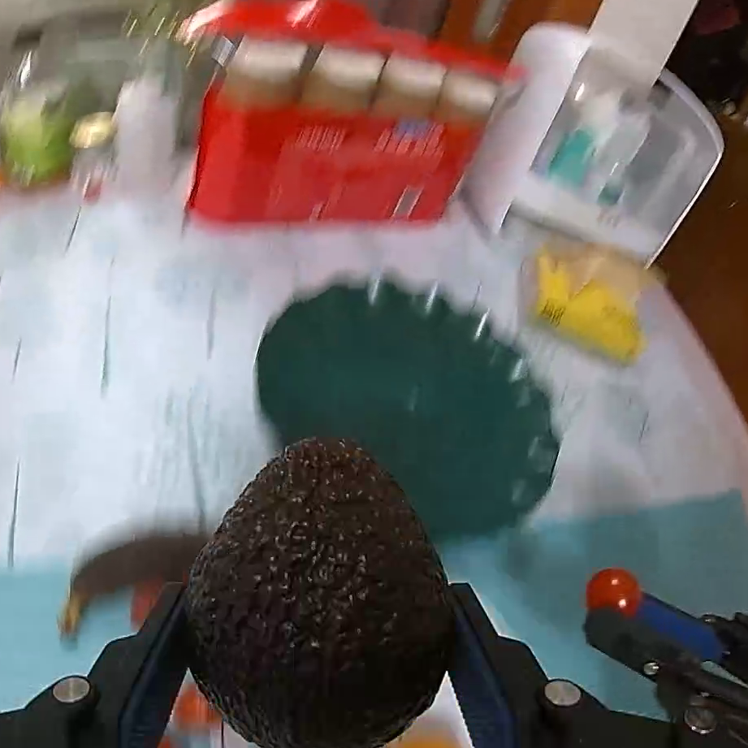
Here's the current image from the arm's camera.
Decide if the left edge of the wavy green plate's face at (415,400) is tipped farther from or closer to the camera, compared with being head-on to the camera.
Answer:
closer
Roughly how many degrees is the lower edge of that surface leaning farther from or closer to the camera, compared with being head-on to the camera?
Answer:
closer by 37°
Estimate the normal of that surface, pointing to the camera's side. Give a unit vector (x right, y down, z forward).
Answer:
(0.27, -0.61, -0.75)
